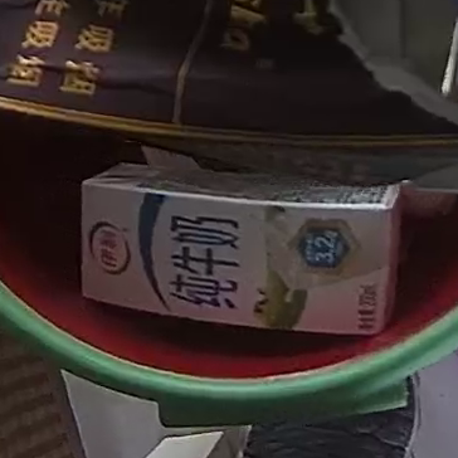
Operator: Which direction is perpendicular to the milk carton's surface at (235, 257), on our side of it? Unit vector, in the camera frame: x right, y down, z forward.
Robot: [-0.26, 0.34, -0.91]
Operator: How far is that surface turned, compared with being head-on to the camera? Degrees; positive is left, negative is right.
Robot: 16
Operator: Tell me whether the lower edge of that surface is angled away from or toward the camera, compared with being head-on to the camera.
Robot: away
